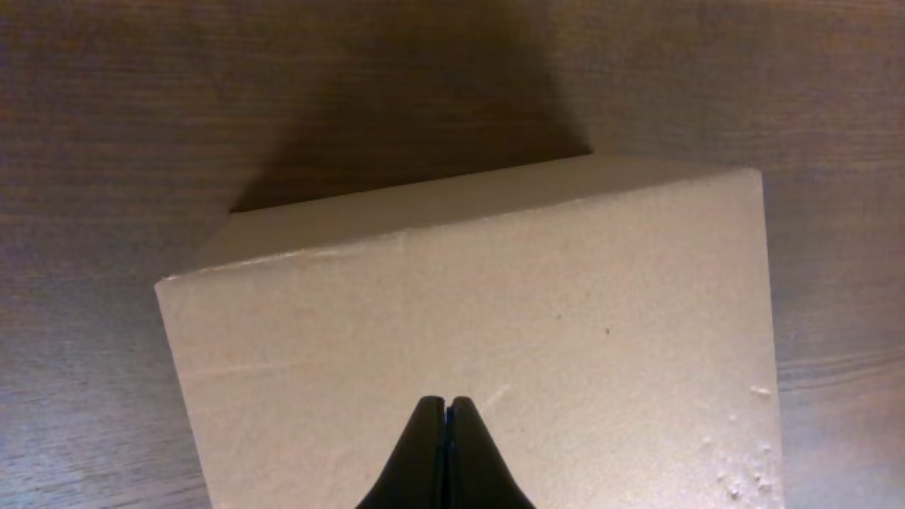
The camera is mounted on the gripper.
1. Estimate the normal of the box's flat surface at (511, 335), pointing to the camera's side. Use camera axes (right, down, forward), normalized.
(0.22, 0.09, -0.97)
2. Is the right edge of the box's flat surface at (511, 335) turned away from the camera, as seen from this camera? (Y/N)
Y
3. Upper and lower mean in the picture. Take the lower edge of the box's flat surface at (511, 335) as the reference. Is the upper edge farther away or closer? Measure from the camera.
closer
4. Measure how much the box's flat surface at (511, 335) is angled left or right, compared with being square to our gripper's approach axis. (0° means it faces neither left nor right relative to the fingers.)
14° right
